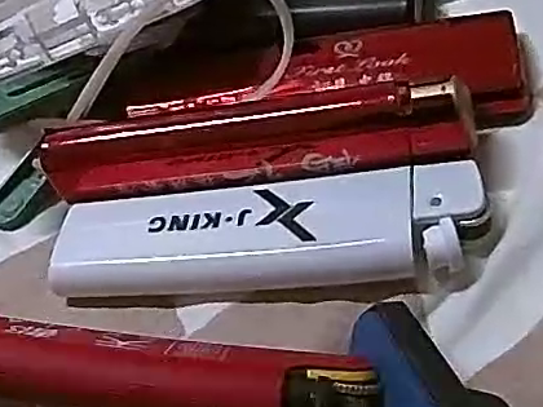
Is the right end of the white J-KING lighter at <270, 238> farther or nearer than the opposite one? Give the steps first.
Ends: right <491, 207>; left <46, 261>
Axis, left to right (right, down, forward): [0.96, -0.13, -0.23]
Result: nearer
